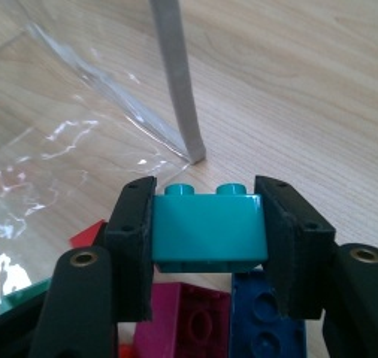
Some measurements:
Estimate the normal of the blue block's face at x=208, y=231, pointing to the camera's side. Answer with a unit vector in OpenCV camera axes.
[0.07, -0.42, -0.90]
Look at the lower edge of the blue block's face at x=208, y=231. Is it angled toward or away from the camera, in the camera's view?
toward the camera
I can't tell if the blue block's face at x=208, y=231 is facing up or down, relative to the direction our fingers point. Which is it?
up
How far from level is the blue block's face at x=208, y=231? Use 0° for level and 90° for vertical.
10 degrees
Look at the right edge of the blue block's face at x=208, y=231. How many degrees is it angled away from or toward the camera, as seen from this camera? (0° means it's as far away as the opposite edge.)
away from the camera by 8 degrees
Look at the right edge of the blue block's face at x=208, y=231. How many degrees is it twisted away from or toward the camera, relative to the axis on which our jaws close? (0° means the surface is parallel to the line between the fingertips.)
away from the camera by 2 degrees
